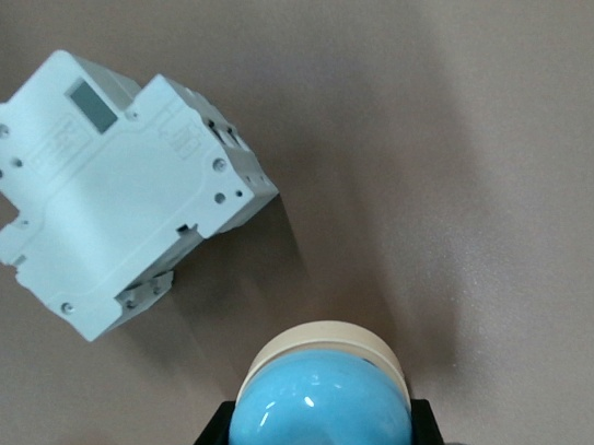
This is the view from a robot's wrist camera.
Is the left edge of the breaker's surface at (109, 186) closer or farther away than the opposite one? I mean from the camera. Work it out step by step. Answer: Normal (right, down, forward): [-0.17, 0.09, -0.98]
Result: farther away
